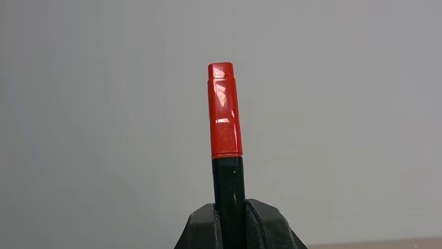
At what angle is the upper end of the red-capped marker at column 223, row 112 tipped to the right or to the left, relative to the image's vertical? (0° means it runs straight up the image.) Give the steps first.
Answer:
Ends: upper column 221, row 62; lower column 226, row 158
Result: 3° left
